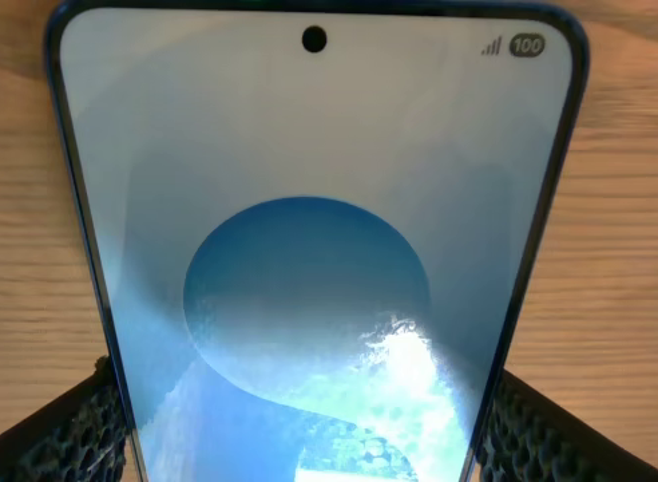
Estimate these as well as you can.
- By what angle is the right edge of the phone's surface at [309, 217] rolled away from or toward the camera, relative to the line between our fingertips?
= 1 degree toward the camera
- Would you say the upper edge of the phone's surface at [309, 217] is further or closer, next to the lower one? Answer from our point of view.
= closer
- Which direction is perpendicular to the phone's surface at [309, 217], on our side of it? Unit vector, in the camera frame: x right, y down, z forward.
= x=0.03, y=0.42, z=-0.91
